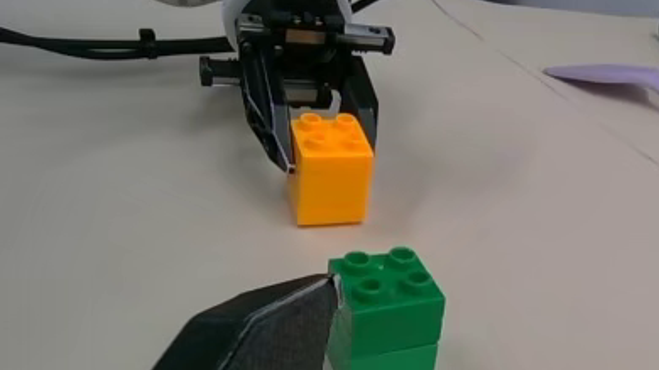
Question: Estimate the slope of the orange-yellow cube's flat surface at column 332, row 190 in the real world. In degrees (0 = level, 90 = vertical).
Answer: 87 degrees

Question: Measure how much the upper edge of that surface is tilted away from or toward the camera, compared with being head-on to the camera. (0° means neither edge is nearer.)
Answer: toward by 33 degrees

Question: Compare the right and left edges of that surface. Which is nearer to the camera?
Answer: left

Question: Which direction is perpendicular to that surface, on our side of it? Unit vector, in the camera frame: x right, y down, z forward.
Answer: (0.21, 0.53, -0.82)

